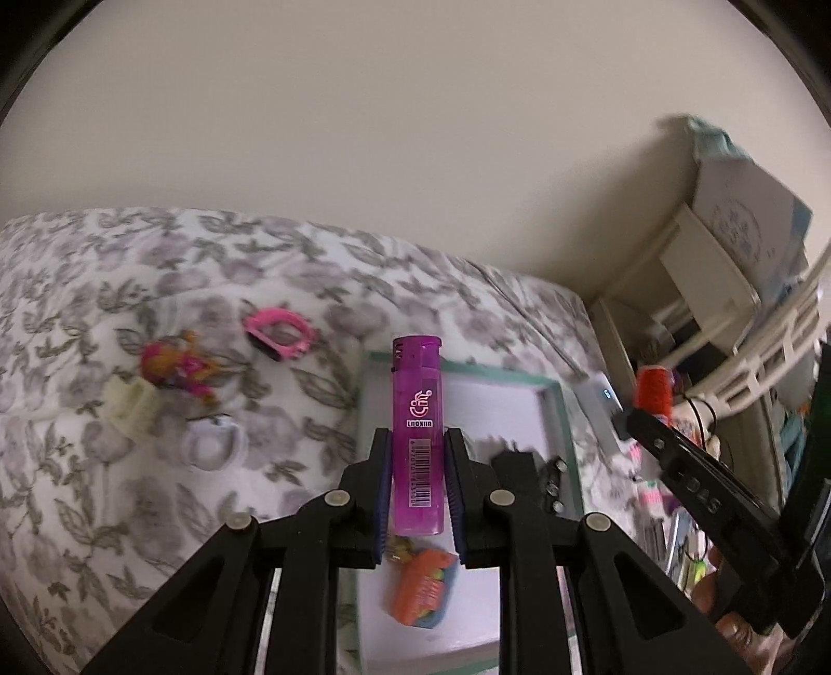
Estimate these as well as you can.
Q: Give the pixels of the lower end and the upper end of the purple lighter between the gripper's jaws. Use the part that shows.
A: (418, 535) and (416, 335)
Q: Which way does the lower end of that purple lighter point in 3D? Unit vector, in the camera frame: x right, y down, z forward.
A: (0.01, 0.94, -0.34)
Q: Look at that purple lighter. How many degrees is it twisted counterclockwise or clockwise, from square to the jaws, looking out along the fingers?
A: 1° counterclockwise.
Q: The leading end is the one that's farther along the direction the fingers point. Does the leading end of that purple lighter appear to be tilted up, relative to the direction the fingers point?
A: Yep.
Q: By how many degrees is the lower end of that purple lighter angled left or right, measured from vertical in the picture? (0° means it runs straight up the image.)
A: 0°.
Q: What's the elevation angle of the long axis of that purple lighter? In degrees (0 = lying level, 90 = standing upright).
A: 15°.
